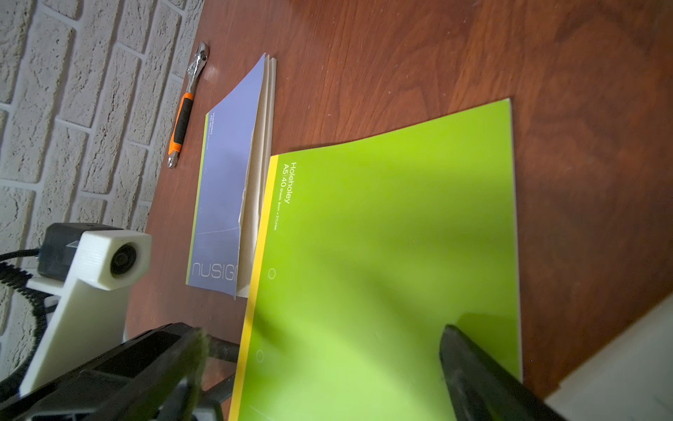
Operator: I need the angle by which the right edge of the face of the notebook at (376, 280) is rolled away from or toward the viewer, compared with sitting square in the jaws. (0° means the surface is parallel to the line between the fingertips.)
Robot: toward the viewer by 39 degrees
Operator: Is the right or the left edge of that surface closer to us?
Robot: the right edge
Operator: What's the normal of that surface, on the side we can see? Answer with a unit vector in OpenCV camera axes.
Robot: x=-0.60, y=-0.18, z=-0.78
